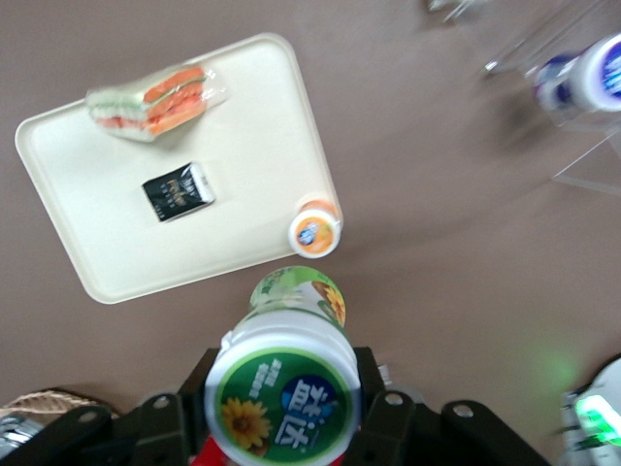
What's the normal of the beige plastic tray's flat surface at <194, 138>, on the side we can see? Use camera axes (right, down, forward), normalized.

[-0.07, 0.26, -0.96]

